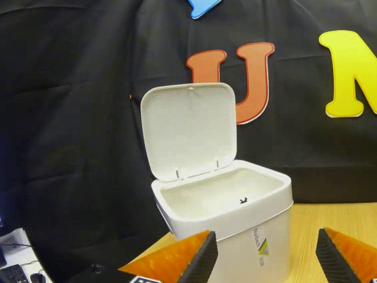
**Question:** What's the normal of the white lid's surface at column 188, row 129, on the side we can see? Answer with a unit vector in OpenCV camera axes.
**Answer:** x=0.35, y=0.24, z=-0.90

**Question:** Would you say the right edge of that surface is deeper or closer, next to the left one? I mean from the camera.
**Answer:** deeper

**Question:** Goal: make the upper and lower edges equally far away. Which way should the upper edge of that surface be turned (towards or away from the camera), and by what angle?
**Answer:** turn it 12 degrees away from the camera

